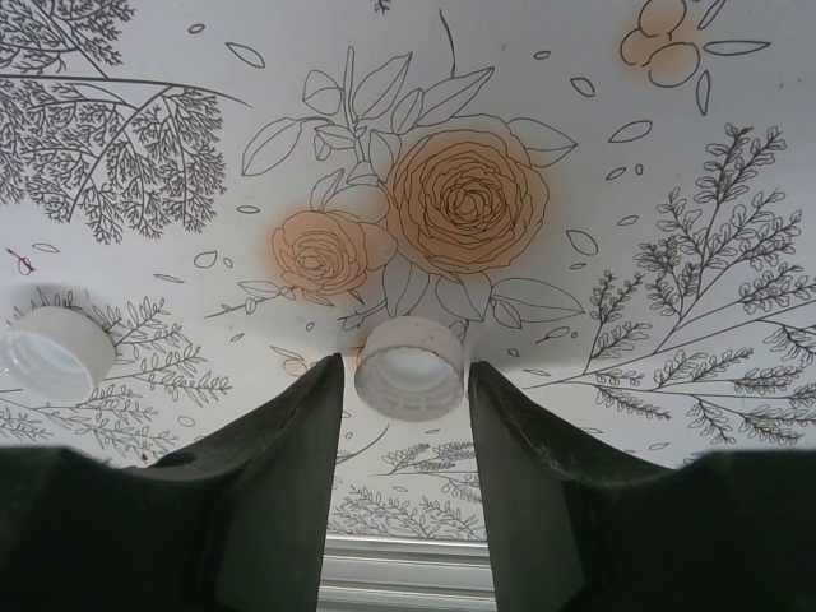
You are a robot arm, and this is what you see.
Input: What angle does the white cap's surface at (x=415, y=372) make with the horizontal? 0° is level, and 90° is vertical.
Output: 10 deg
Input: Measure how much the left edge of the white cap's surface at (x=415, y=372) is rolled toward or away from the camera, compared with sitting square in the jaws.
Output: away from the camera by 2 deg
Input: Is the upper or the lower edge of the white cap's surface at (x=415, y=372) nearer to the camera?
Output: the upper edge
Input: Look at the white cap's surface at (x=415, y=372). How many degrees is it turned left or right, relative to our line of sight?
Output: left by 3 deg
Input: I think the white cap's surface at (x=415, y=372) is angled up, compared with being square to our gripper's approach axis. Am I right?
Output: yep
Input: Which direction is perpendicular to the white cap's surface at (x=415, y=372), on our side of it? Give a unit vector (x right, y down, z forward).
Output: x=-0.05, y=0.44, z=-0.90
